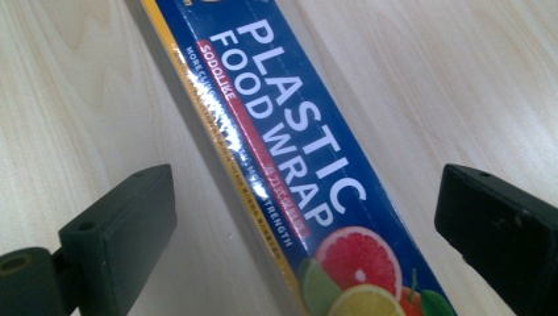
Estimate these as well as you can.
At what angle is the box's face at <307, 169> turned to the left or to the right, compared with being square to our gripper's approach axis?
5 degrees right.

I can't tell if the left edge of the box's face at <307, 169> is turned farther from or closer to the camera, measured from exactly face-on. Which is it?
Closer.

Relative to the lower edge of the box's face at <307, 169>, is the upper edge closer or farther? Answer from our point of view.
Farther.

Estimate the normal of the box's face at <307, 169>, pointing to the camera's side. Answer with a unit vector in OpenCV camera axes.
x=0.08, y=-0.21, z=-0.97

